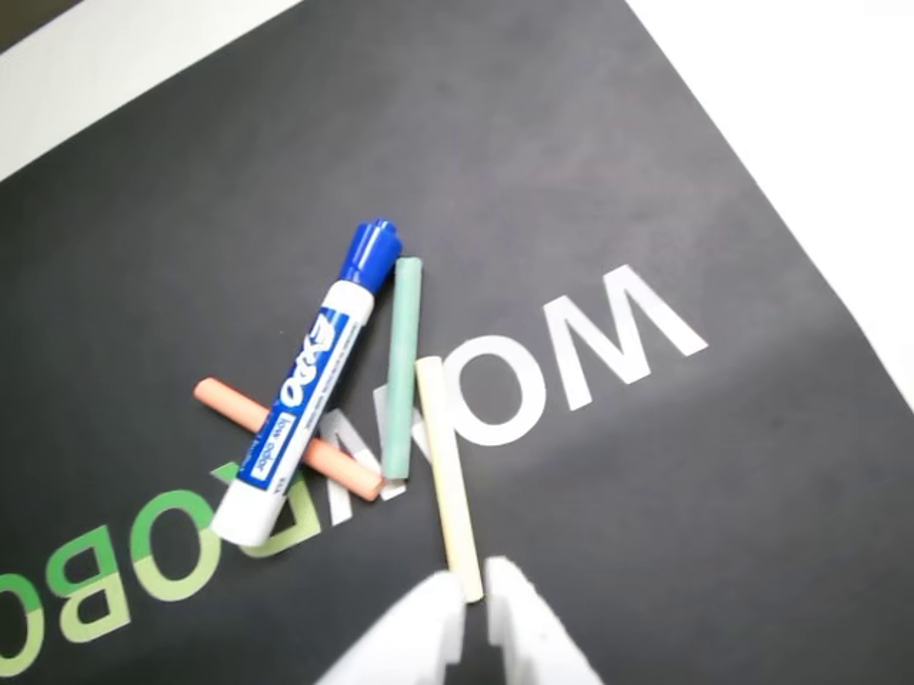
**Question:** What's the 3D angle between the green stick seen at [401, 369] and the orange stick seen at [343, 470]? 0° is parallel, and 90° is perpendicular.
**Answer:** 63 degrees.

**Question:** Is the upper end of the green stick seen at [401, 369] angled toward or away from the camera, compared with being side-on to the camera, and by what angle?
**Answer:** 7 degrees away from the camera.

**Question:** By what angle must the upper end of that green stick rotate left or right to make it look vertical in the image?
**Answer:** Turn it 4 degrees left.

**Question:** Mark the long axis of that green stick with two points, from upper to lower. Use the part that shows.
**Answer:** [410, 256] and [393, 485]

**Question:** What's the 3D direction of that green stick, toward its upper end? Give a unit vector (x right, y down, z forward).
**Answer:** [0.06, -0.98, 0.17]

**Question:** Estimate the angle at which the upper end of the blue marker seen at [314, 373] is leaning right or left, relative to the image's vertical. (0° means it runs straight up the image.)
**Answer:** 26 degrees right.

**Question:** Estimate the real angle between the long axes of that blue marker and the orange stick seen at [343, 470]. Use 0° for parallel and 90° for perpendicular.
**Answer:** 81 degrees.

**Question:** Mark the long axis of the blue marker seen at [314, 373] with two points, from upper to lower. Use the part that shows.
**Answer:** [387, 221] and [231, 544]

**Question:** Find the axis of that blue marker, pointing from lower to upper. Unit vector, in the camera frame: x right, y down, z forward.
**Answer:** [0.37, -0.90, 0.24]

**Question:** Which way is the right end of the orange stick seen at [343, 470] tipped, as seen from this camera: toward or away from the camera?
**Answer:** Toward the camera.

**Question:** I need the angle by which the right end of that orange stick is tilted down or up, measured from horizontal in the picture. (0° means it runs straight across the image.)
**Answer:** 32 degrees down.

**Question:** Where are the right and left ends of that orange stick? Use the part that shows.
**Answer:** [380, 493] and [305, 446]

